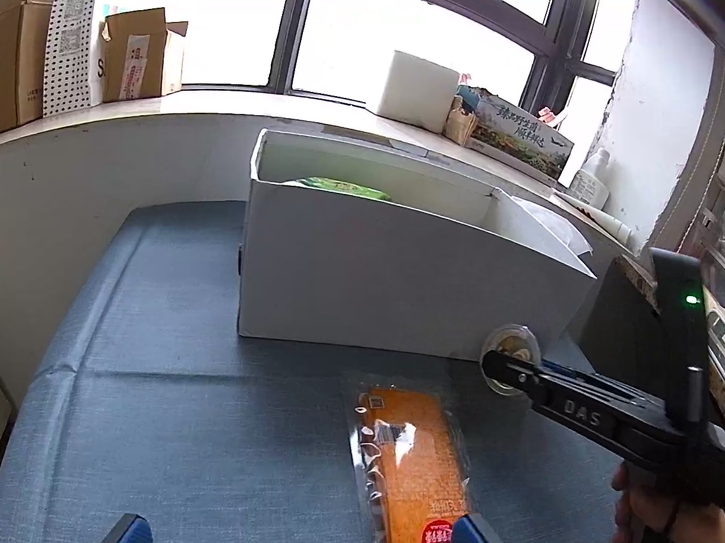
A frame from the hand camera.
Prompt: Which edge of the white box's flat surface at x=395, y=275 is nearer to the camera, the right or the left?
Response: left

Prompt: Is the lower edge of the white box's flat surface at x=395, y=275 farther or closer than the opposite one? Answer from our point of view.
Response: farther

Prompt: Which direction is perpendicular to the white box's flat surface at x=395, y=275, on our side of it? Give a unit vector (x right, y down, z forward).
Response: x=0.18, y=0.52, z=-0.84

